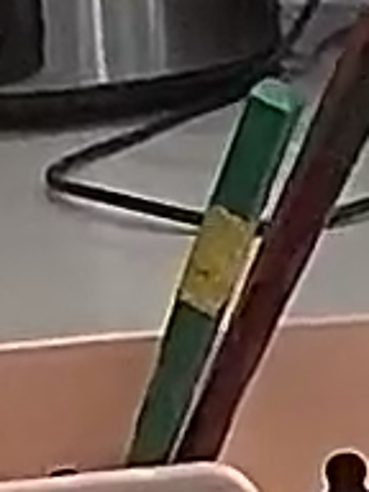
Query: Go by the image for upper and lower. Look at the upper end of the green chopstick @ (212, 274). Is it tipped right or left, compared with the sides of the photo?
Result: Right
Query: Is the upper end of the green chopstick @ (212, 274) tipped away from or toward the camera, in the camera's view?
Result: Toward
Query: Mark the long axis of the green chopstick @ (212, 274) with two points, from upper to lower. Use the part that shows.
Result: (284, 80) and (143, 470)
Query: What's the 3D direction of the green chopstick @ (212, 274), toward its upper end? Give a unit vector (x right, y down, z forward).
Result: [0.25, -0.77, -0.58]
